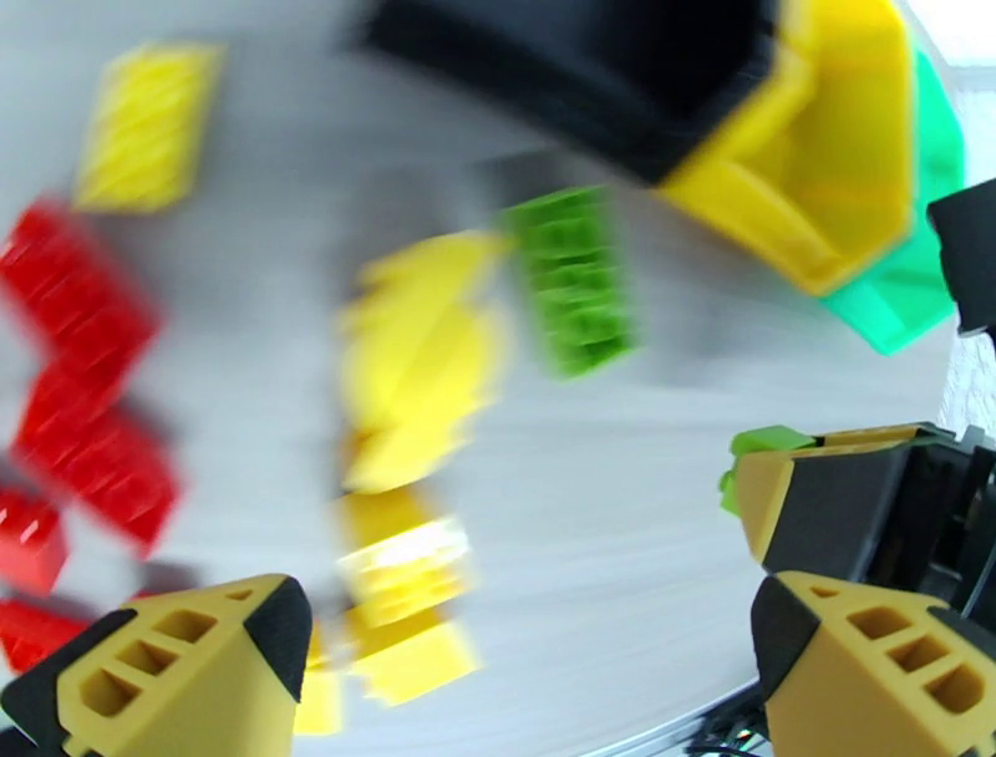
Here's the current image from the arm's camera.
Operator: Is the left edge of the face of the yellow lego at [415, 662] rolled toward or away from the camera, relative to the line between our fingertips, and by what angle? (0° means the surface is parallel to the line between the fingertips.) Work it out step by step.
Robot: Normal (right, down, forward): x=0.42, y=0.19, z=-0.88
Line between the fingertips: x=1.00, y=0.00, z=-0.02
Result: Toward the camera by 26 deg
